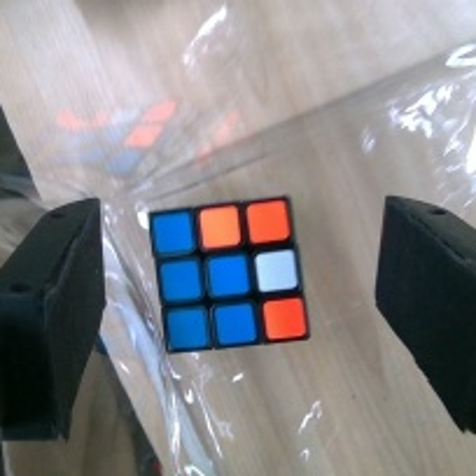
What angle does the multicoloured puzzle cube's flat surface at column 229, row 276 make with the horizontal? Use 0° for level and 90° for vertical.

1 degree

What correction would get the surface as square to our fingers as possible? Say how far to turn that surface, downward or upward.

turn it 17 degrees downward

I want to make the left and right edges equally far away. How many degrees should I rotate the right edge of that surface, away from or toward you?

turn it 5 degrees away from me

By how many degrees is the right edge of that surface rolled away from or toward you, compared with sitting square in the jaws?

8 degrees toward me

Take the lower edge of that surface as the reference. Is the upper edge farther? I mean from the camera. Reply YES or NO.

NO

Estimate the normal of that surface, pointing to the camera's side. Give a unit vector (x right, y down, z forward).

x=-0.06, y=0.10, z=-0.99

